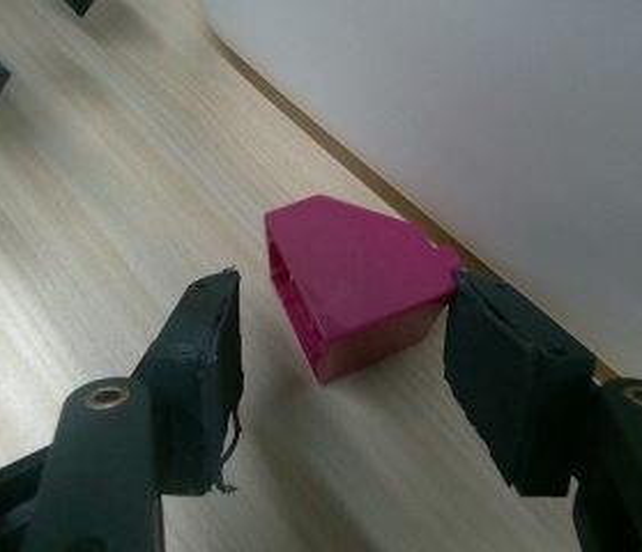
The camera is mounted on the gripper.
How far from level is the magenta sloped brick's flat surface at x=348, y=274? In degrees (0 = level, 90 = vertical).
4 degrees.
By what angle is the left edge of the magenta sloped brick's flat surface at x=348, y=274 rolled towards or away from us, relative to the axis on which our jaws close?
3 degrees towards us.
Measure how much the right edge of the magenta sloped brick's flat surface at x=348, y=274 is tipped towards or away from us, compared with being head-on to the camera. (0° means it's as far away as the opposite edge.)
10 degrees away from us.
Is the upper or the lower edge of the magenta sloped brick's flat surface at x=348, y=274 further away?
The upper edge.
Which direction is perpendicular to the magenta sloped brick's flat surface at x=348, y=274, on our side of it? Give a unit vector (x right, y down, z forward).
[0.10, -0.49, -0.86]
